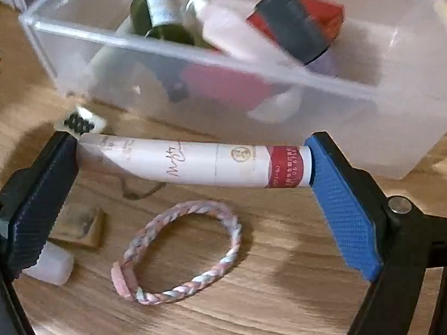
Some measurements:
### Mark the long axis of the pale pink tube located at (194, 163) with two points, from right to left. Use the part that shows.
(311, 167) and (77, 150)

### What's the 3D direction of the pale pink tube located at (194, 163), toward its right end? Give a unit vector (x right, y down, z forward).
[1.00, 0.06, 0.00]

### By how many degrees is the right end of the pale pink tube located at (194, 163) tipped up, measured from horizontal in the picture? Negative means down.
-4

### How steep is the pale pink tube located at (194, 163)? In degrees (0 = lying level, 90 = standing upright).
4°

